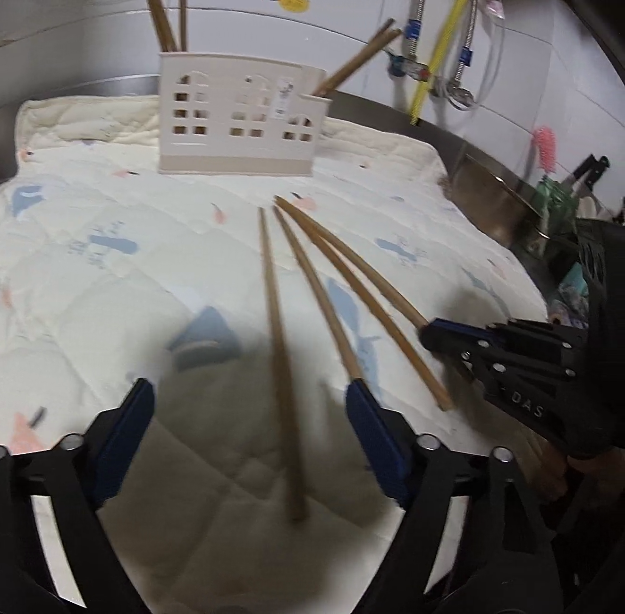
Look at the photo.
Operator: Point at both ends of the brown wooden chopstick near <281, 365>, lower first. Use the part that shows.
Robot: <298, 521> and <259, 208>
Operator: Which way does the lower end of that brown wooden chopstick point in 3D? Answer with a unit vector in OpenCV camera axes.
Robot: (0.19, 0.75, -0.63)
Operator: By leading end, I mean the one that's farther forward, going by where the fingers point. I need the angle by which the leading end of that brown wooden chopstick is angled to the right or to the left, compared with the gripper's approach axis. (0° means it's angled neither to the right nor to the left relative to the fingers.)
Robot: 3 degrees to the left
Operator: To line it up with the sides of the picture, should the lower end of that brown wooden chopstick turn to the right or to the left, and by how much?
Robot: turn it 7 degrees to the left
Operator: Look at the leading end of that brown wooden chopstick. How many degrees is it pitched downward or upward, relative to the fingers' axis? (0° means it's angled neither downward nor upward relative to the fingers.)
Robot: 33 degrees upward
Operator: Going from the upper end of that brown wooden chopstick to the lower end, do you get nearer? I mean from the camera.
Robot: yes
